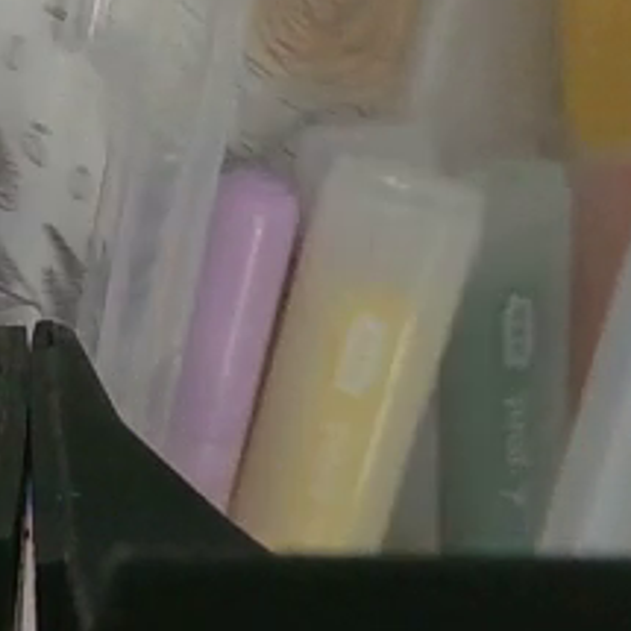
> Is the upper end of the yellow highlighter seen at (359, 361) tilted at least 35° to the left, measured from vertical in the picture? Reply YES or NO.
NO
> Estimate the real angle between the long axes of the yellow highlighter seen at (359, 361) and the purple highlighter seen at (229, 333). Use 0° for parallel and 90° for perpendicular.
5°
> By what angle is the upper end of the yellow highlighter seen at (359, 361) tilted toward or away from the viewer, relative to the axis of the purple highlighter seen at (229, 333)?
Toward by 4°
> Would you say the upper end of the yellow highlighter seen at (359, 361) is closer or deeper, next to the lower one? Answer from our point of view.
Closer
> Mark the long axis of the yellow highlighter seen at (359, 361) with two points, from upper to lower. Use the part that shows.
(411, 167) and (305, 558)
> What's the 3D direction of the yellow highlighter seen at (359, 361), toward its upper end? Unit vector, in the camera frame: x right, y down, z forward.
x=0.25, y=-0.95, z=-0.20
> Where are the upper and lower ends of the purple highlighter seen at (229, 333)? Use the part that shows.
(266, 170) and (191, 499)
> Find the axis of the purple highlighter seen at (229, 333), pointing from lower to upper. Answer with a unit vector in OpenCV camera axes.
x=0.23, y=-0.96, z=-0.12
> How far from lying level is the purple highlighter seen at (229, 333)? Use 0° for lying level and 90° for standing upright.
6°
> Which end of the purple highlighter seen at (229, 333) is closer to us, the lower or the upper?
Upper
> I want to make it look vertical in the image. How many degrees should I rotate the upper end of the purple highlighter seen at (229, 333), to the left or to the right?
Turn it left by 13°
